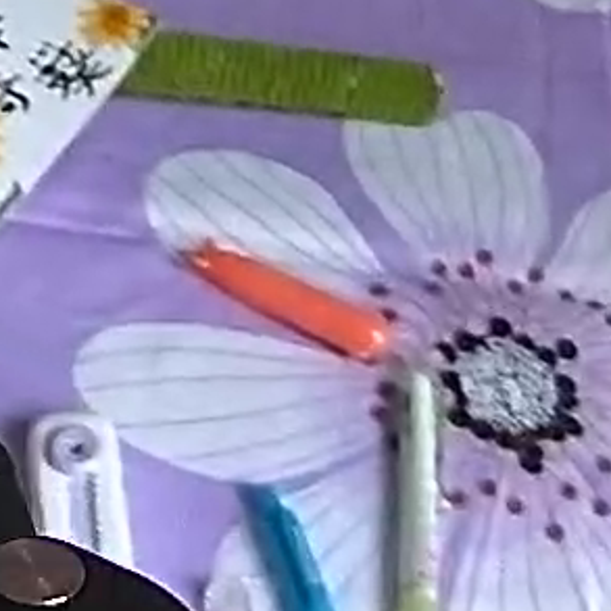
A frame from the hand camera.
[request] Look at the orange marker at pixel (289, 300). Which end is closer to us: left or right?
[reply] Right
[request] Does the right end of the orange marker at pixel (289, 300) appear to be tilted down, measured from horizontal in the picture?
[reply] Yes
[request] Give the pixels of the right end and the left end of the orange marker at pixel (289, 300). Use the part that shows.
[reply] (392, 349) and (186, 250)
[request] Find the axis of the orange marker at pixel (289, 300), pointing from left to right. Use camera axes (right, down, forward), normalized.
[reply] x=0.89, y=0.43, z=-0.17
